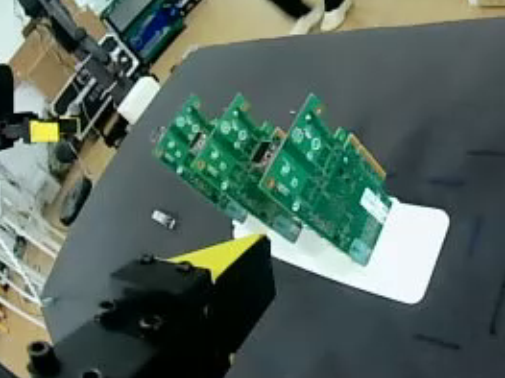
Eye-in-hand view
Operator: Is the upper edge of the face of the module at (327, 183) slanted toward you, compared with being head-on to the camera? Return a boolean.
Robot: true
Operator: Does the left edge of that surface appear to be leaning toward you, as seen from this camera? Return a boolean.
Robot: true
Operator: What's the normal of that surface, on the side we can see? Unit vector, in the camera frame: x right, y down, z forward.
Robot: x=0.60, y=0.17, z=-0.78
